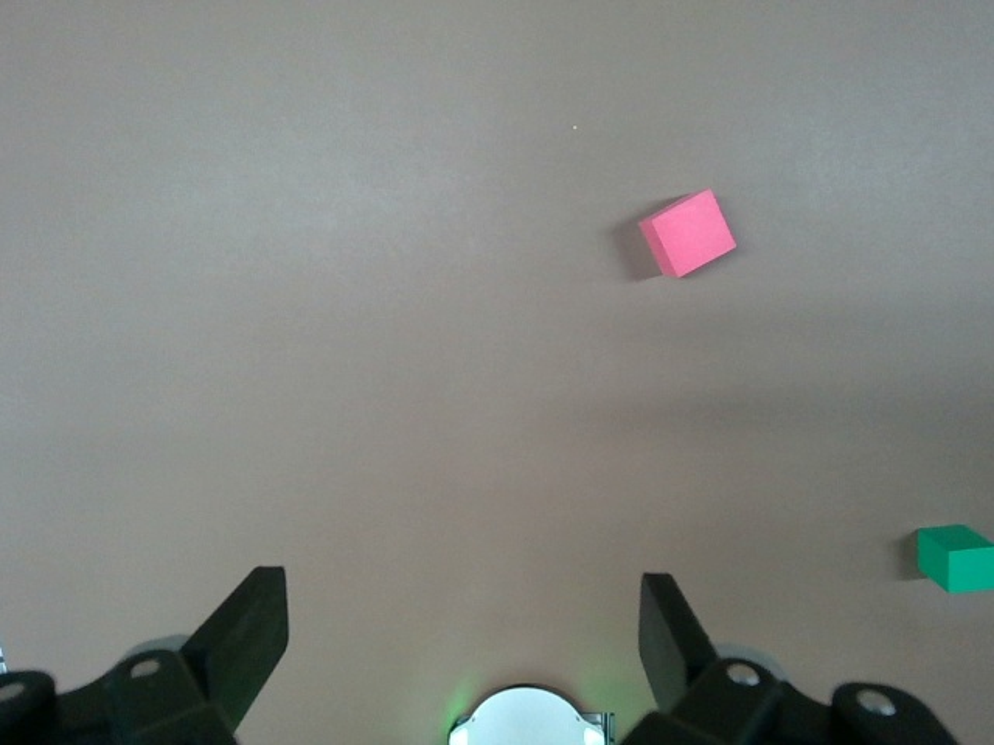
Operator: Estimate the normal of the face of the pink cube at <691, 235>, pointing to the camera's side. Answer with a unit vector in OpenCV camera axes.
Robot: [-0.07, 0.19, -0.98]
